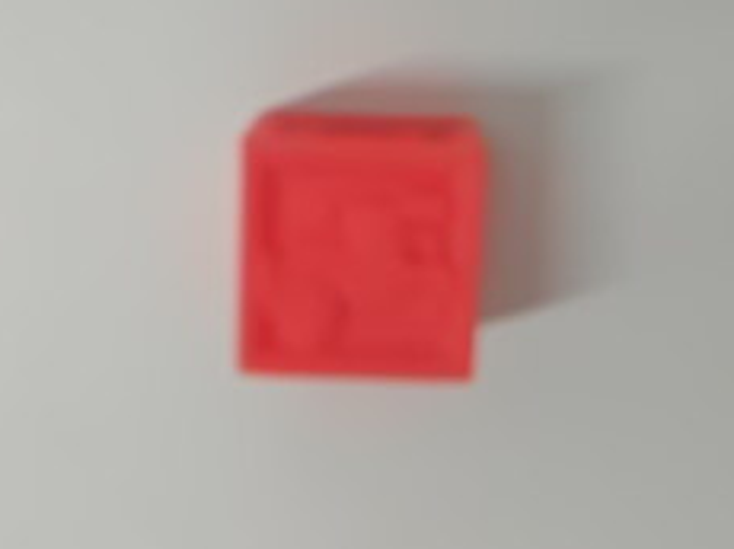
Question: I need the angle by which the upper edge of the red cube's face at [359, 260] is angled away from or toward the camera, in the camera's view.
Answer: 7° toward the camera.

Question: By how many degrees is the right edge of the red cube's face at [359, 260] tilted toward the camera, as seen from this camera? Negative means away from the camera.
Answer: 0

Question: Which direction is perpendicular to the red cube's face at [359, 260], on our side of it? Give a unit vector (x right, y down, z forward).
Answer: x=0.01, y=0.13, z=-0.99

